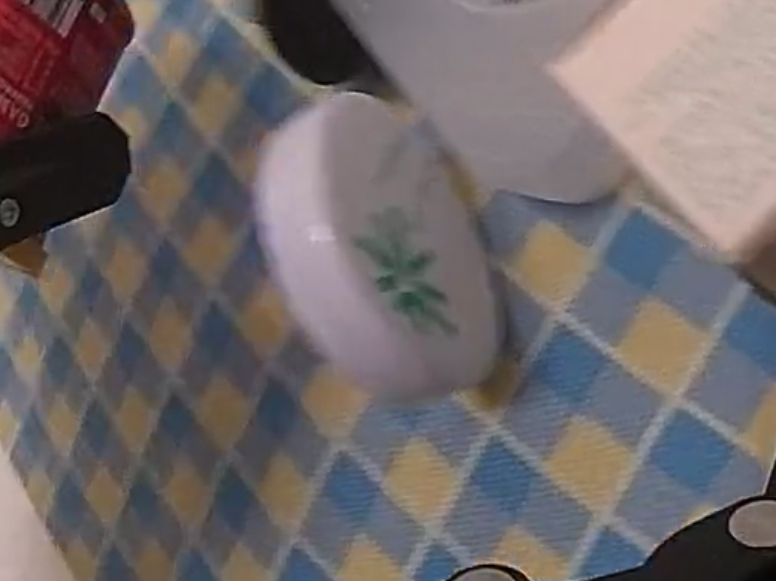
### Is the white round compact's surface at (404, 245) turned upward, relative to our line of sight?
Yep.

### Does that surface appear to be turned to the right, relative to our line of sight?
Yep.

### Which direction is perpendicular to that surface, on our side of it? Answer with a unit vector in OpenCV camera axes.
[0.75, -0.39, -0.53]

